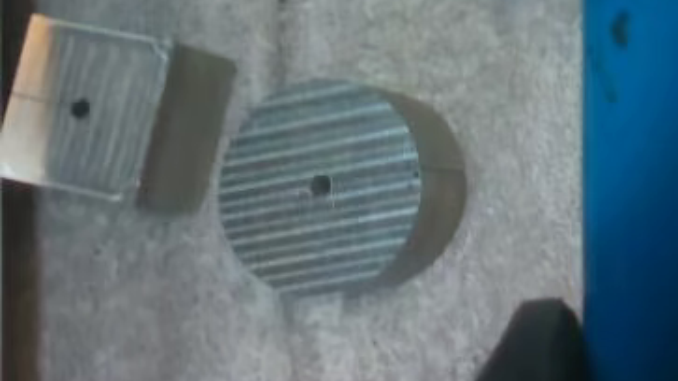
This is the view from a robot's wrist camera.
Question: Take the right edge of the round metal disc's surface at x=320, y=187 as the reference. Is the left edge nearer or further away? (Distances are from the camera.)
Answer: further away

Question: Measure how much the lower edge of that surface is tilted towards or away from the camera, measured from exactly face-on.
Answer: 0 deg

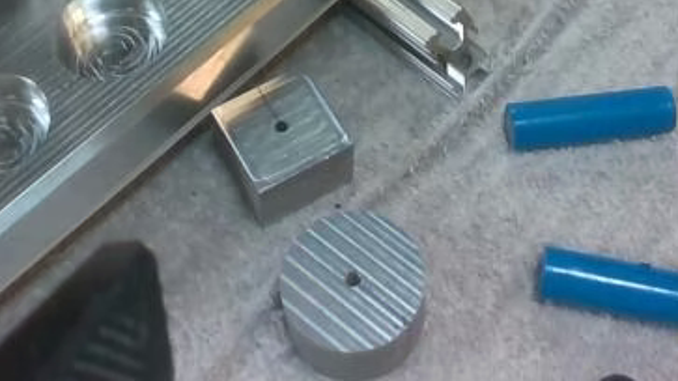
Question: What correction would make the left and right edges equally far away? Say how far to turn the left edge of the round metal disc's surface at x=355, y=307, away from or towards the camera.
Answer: turn it towards the camera by 3 deg

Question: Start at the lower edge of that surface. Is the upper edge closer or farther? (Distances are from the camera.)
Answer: farther

